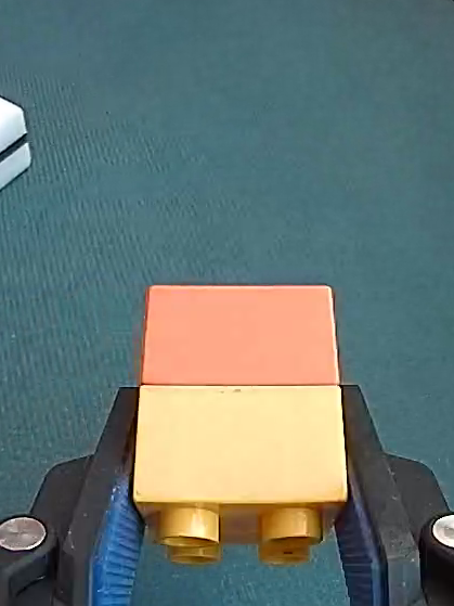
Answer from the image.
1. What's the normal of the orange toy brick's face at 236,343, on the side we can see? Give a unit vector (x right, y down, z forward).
x=-0.03, y=-0.55, z=-0.83
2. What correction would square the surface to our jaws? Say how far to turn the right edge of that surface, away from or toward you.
turn it 2° away from me
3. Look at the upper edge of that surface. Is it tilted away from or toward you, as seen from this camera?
away
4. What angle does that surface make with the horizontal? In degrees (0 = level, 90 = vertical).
5°
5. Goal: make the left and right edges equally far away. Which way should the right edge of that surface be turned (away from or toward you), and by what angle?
turn it 2° away from me
